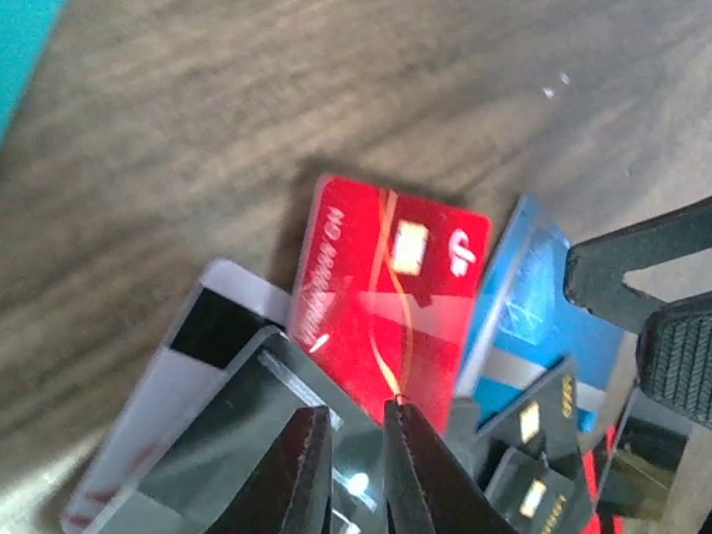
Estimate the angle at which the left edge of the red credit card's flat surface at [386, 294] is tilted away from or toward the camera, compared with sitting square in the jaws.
toward the camera by 38°
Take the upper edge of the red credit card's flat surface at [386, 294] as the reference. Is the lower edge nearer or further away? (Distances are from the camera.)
further away
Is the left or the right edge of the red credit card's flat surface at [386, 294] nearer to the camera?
the left edge
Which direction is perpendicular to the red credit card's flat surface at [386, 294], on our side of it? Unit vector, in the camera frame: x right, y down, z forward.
(0.62, 0.22, -0.76)
